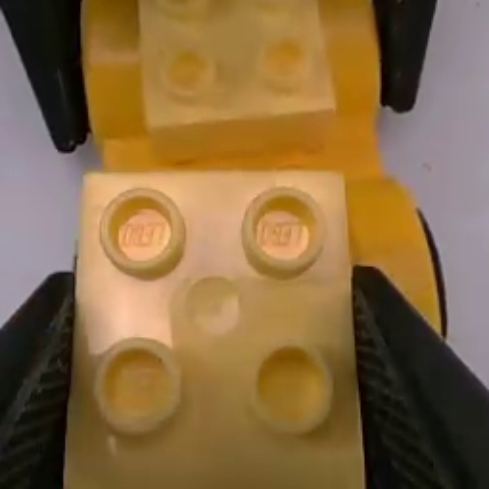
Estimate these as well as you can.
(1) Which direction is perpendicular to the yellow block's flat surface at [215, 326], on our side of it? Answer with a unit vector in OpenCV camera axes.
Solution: x=0.02, y=-0.17, z=-0.99
